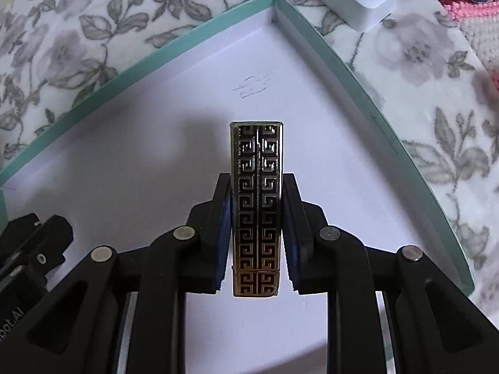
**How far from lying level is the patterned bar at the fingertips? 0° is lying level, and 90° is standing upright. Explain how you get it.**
Ends: upper (260, 121); lower (254, 297)
Axis, lower to upper (right, down, forward): [0.03, -0.99, -0.16]
Up: [-0.13, -0.06, -0.99]
Result: 13 deg

